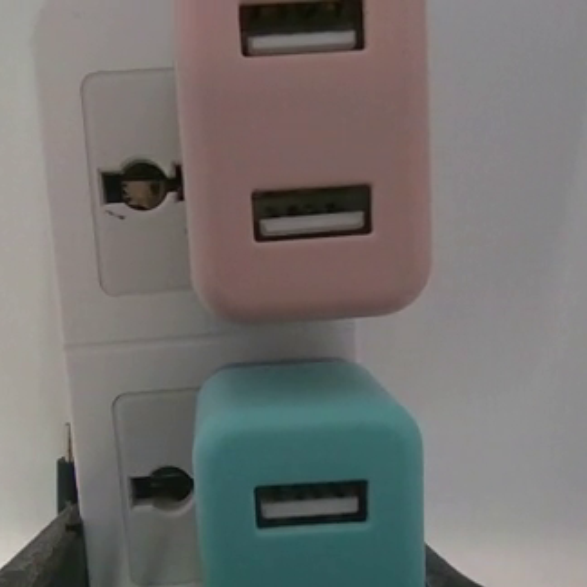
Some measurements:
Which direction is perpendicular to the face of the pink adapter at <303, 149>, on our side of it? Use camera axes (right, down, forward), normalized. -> (0.11, 0.07, -0.99)
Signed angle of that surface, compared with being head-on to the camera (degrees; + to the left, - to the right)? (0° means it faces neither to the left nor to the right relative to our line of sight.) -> -7
